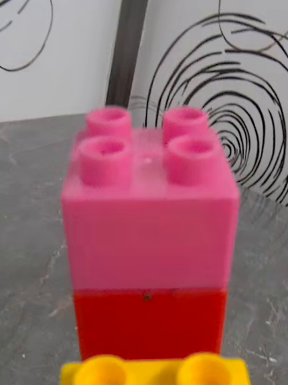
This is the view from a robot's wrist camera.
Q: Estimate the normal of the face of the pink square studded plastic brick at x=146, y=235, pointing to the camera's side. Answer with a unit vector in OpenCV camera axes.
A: x=-0.07, y=0.42, z=-0.91
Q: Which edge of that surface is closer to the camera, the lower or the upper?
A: Upper.
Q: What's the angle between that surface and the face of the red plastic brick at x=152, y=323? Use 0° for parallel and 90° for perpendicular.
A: 2 degrees.
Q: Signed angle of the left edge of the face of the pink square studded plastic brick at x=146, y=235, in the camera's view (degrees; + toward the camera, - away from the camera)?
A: -4
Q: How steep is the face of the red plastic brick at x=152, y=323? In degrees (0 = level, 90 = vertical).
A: 87 degrees.
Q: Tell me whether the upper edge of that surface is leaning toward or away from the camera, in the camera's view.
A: Toward.
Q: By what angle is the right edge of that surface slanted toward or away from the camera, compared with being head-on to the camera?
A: Toward by 6 degrees.
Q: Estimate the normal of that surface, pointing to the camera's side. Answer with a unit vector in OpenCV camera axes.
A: x=-0.10, y=0.40, z=-0.91
